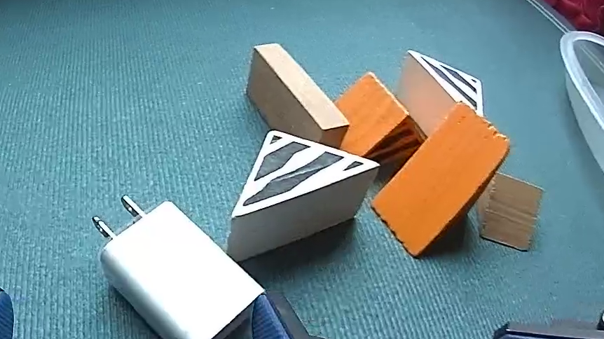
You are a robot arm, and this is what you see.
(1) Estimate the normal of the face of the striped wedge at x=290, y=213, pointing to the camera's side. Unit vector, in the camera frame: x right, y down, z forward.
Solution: x=0.53, y=0.65, z=-0.55
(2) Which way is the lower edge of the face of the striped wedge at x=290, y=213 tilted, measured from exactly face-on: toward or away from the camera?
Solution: away
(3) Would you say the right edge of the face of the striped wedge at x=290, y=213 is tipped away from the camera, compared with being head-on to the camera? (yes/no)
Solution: yes
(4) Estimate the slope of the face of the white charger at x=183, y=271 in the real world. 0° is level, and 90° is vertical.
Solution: 3 deg
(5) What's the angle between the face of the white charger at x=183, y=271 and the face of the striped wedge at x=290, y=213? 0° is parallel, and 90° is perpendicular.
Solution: 83 deg
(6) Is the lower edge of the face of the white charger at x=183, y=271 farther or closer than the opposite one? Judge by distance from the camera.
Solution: closer
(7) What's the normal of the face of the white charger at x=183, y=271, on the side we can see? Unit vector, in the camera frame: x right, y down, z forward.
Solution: x=0.20, y=-0.62, z=-0.76
